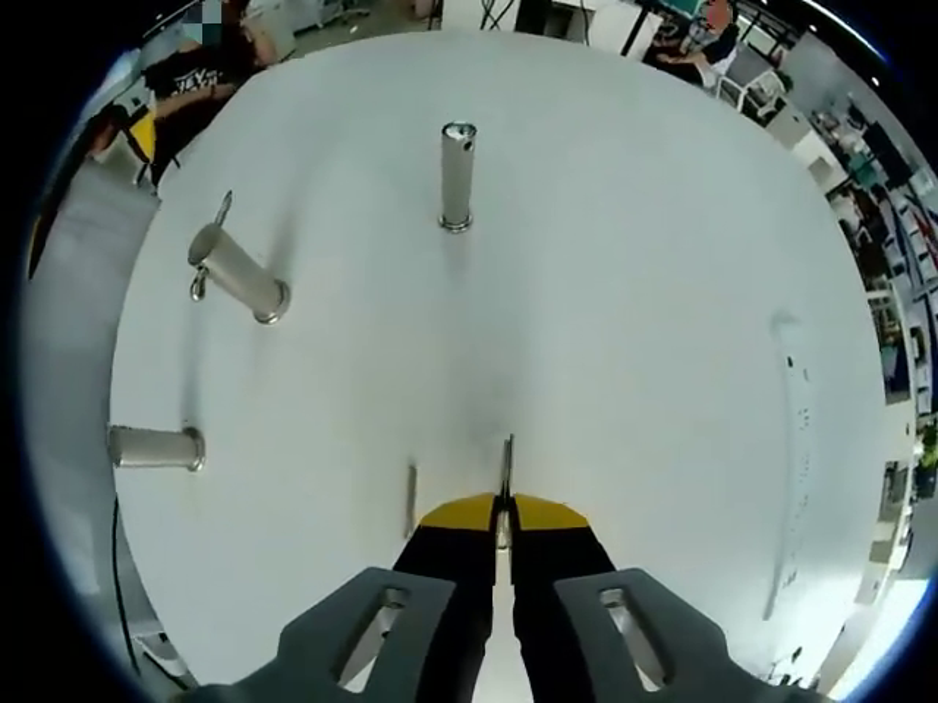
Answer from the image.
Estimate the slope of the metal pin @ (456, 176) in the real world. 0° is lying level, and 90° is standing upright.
89 degrees
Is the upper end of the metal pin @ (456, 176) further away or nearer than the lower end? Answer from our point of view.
Nearer
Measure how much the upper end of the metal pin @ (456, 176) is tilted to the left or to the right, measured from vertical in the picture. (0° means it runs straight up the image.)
Right by 2 degrees
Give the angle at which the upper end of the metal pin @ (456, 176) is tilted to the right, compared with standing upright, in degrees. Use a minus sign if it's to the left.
0
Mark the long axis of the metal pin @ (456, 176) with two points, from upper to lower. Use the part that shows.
(458, 122) and (454, 232)
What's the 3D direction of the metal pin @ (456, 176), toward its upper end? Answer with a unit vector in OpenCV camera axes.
(0.04, -0.25, -0.97)
